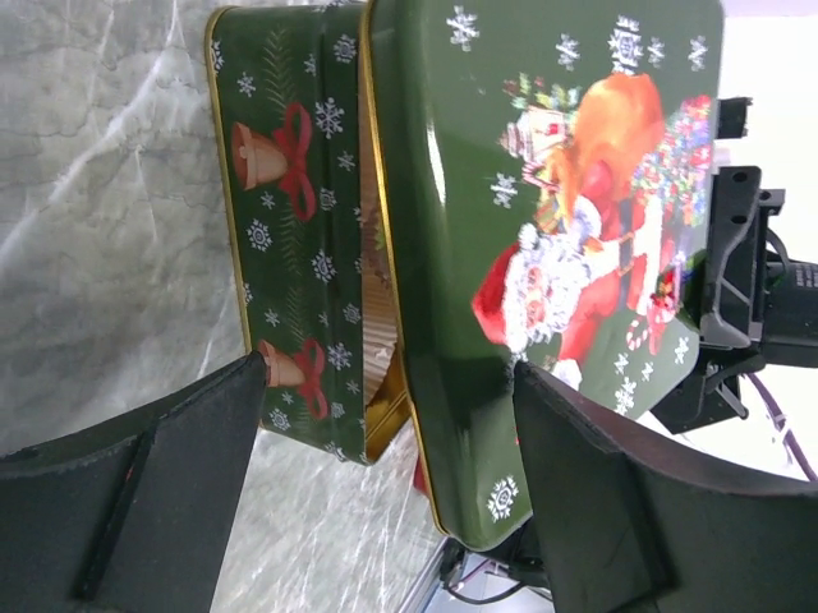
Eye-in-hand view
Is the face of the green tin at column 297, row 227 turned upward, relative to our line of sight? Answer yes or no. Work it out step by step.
Normal (right, down, forward): [-0.43, 0.36, -0.83]
Result: no
